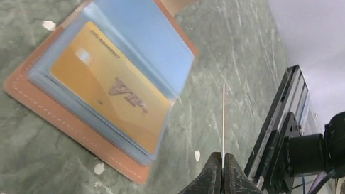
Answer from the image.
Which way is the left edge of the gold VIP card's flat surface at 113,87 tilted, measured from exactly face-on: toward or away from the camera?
toward
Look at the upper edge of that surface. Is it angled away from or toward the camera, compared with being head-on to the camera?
away
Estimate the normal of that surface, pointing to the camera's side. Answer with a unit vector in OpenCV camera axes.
(0.75, -0.28, -0.60)
